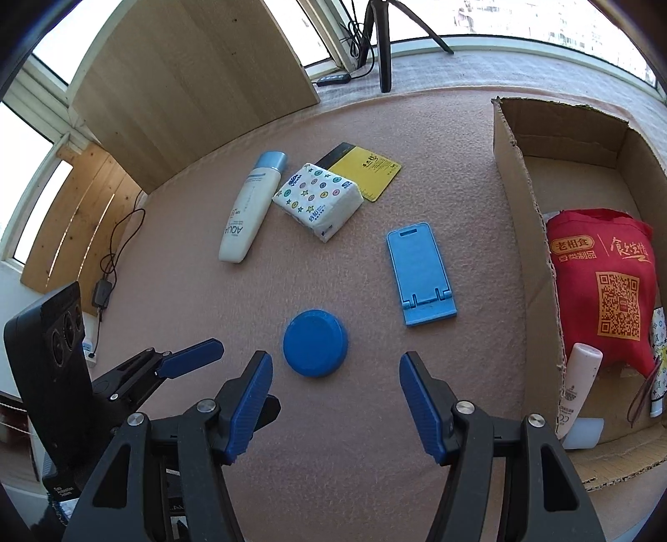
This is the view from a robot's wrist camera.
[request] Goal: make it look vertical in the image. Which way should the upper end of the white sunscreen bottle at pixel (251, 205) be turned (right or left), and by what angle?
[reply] Turn it left by 23°.
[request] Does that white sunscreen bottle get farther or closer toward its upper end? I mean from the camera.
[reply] Farther.
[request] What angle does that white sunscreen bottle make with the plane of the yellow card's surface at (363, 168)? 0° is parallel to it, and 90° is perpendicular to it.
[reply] 3°.
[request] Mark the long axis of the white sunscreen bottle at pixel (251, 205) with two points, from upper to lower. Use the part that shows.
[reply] (276, 149) and (229, 263)
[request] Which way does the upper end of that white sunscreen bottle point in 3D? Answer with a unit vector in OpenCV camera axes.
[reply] [0.25, -0.93, 0.26]
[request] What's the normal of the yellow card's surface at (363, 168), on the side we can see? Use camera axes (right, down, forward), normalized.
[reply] [-0.41, -0.39, -0.83]
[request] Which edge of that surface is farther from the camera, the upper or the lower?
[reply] The upper edge.
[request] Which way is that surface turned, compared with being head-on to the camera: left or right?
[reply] Left.
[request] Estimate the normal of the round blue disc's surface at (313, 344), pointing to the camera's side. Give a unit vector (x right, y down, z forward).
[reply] [-0.41, -0.38, -0.83]
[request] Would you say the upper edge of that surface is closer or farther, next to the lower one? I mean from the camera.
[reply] Farther.
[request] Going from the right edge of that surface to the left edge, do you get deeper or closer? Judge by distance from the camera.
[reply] Deeper.
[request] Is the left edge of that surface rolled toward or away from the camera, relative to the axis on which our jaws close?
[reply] Away from the camera.
